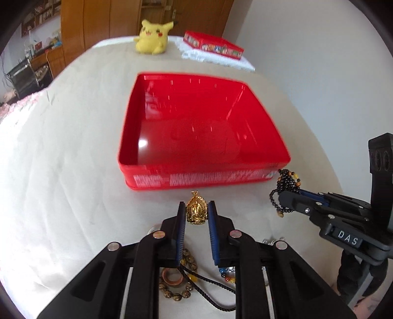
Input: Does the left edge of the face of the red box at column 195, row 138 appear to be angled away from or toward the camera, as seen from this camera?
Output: toward
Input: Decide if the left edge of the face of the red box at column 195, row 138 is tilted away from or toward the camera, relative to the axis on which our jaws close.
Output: toward
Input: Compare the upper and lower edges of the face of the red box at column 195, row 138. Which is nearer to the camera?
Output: lower
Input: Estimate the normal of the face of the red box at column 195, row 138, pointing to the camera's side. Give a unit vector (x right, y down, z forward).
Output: [0.21, -0.53, -0.82]
